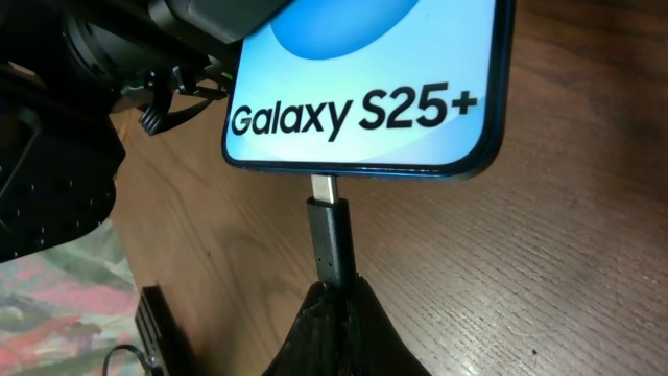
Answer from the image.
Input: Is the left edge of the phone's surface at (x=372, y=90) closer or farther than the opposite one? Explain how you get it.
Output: Normal (right, down, forward): [-0.62, -0.06, -0.78]
Result: Farther
